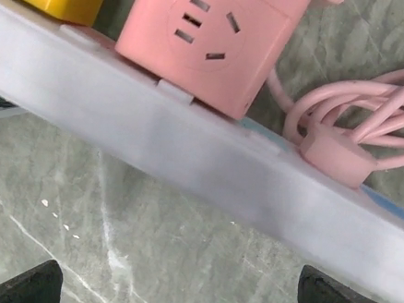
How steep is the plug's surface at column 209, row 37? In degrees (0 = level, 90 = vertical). 3°
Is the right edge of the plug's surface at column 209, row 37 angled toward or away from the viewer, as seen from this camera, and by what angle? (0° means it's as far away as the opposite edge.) Away from the viewer by 5°
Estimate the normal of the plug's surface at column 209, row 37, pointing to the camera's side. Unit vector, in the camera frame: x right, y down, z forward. (0.06, 0.12, -0.99)
